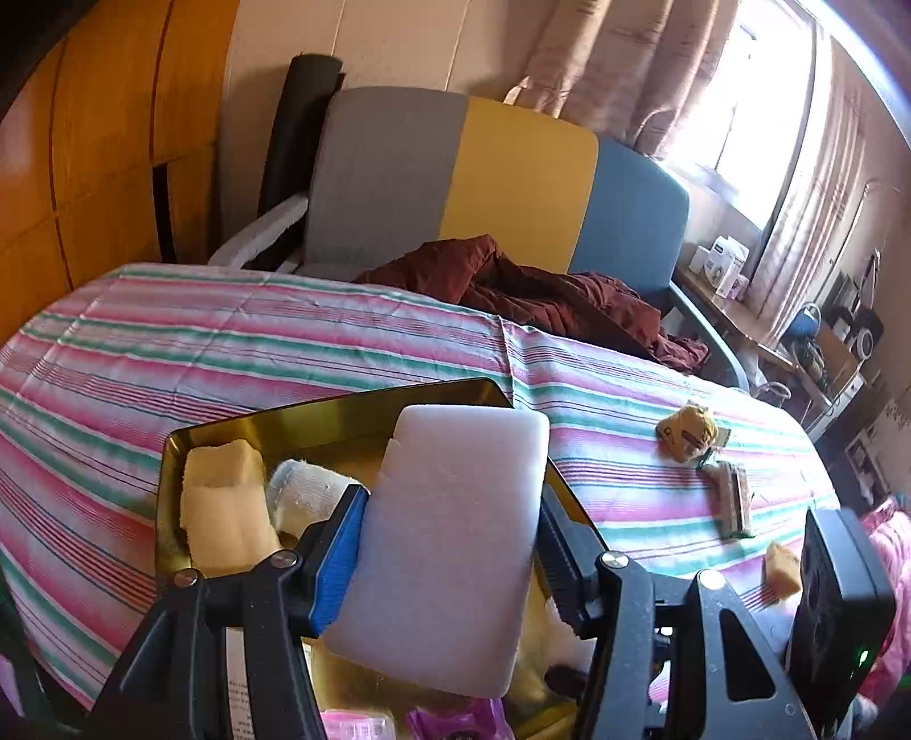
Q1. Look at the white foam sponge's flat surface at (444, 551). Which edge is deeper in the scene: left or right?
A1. the left edge

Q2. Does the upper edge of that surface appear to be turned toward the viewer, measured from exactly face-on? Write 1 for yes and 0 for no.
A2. 0

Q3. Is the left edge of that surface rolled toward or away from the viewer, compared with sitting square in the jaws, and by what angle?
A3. 10 deg away from the viewer

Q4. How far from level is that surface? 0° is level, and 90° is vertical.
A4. 23 deg

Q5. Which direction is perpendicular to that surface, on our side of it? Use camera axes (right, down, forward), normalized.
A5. x=-0.14, y=-0.63, z=-0.76

